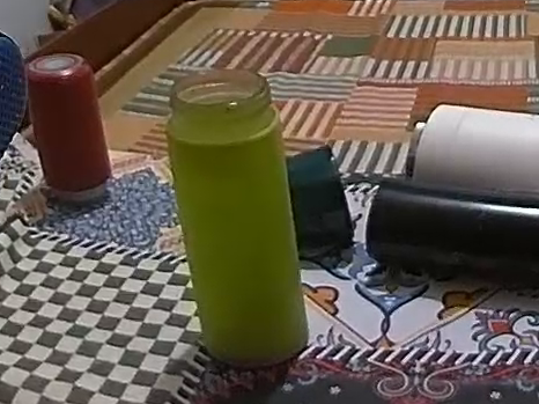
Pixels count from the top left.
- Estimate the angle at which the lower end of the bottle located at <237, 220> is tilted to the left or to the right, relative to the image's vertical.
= To the right by 10 degrees.
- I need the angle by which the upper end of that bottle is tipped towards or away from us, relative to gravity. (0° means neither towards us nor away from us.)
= Away from us by 5 degrees.
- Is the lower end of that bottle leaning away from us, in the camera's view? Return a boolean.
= True
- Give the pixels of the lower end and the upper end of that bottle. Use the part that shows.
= <264, 365> and <214, 73>
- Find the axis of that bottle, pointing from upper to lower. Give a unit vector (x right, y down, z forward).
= x=0.12, y=0.87, z=0.47
